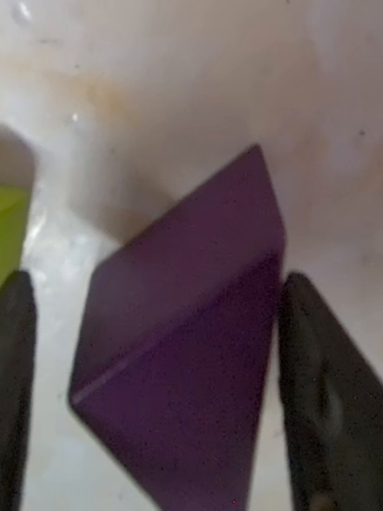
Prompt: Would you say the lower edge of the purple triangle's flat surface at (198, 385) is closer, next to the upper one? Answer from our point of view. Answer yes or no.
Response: No

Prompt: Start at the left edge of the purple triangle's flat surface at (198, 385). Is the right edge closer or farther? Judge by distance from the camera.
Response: Farther

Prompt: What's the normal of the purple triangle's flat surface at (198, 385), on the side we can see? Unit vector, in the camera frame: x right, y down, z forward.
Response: (0.18, 0.48, -0.86)

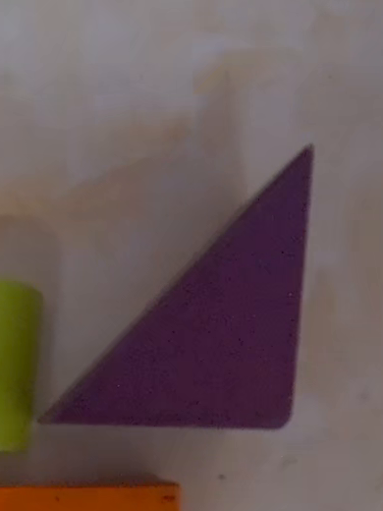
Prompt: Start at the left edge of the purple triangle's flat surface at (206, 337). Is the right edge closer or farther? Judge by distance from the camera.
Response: Farther

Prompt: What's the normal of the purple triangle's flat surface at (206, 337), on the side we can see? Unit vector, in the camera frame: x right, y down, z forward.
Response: (0.25, -0.22, -0.94)

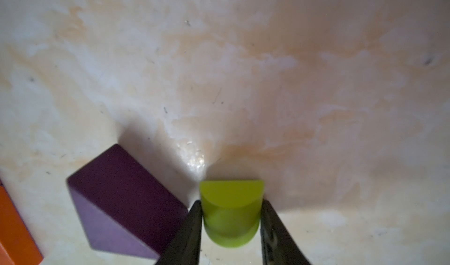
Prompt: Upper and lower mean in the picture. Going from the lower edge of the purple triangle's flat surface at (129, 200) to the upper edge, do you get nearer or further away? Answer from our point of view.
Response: Further away

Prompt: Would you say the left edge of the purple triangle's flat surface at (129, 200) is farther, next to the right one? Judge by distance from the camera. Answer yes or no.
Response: No

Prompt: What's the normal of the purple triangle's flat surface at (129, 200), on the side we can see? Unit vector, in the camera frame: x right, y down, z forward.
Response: (0.72, -0.51, -0.47)

